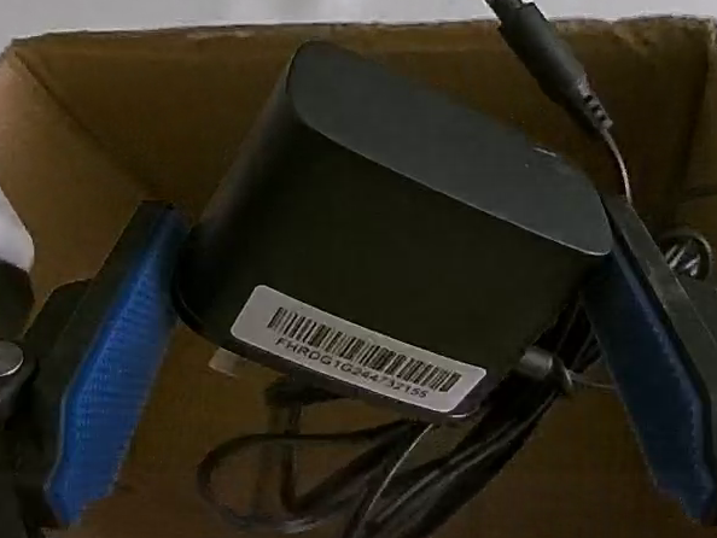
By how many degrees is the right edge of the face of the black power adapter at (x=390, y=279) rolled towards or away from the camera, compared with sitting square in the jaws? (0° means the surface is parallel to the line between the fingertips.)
0 degrees

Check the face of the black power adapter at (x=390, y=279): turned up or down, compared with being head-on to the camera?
Down

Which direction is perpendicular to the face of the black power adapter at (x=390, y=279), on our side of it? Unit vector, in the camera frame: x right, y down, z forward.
[-0.03, 0.55, -0.83]

